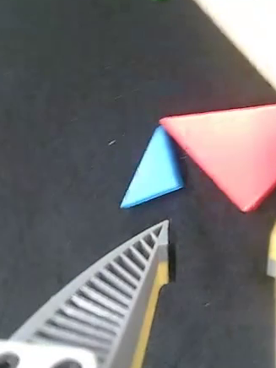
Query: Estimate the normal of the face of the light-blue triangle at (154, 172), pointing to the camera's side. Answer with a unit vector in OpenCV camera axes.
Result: [-0.49, 0.03, -0.87]
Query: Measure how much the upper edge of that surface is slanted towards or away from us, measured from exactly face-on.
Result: 0 degrees
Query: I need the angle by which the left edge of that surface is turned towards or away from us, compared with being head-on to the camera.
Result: away by 27 degrees
